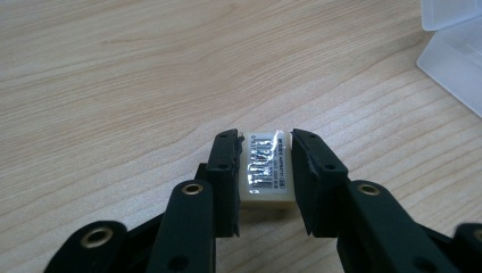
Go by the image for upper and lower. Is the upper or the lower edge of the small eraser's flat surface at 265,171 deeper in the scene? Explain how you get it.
Normal (right, down, forward): [0.01, -0.55, -0.83]
Result: upper
